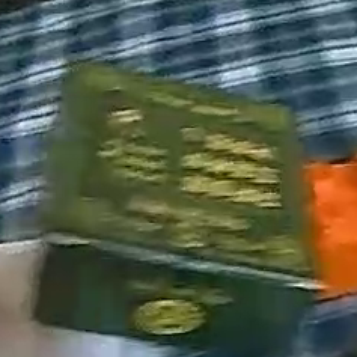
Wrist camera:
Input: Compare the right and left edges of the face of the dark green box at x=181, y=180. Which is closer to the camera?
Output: left
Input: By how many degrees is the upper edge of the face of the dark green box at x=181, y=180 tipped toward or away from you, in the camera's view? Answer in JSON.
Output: {"direction": "away", "degrees": 46}
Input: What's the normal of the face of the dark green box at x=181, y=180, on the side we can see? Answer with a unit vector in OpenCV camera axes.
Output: [0.28, -0.70, -0.66]
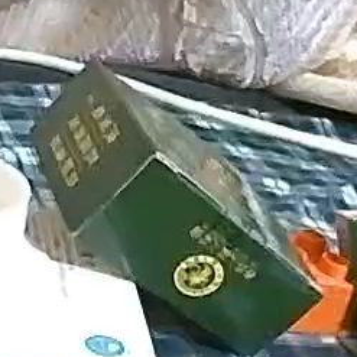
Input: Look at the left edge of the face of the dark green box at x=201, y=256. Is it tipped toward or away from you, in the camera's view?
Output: toward
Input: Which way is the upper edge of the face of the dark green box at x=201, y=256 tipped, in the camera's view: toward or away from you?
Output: toward
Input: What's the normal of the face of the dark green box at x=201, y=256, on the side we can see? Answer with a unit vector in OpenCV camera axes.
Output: [0.26, 0.45, -0.85]
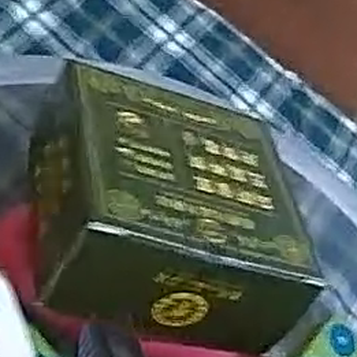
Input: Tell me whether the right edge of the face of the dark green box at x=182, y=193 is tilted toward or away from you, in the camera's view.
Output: away
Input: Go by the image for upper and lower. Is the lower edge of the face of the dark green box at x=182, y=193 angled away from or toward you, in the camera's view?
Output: toward
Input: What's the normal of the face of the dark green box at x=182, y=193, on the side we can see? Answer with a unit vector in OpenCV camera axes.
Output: [0.47, -0.69, -0.55]
